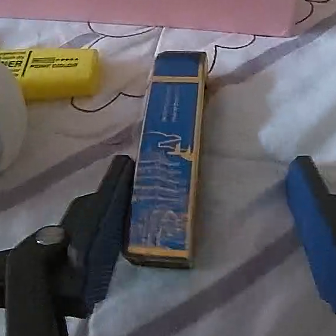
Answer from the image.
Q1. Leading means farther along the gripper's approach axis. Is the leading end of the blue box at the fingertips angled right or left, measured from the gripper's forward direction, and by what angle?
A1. right by 2 deg

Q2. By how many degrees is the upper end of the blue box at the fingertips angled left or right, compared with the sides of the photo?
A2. right by 5 deg

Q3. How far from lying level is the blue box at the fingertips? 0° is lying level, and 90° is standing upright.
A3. 0 deg

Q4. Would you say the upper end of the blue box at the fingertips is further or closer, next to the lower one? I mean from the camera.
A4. further

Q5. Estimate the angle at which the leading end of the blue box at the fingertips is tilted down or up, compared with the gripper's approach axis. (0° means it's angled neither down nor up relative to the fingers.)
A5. up by 34 deg

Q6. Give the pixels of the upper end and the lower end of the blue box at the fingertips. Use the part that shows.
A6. (179, 48) and (158, 267)

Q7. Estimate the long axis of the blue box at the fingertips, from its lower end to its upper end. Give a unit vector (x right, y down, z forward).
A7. (0.09, -0.89, 0.45)

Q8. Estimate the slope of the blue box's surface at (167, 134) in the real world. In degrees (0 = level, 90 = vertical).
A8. 1 deg

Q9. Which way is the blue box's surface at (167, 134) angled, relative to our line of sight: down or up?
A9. up

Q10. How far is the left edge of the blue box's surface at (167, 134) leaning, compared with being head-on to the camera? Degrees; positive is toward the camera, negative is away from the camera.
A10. -8

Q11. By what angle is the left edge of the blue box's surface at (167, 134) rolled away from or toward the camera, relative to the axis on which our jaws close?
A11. away from the camera by 2 deg

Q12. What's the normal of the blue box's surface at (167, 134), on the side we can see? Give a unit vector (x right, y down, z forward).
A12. (-0.12, -0.47, -0.88)

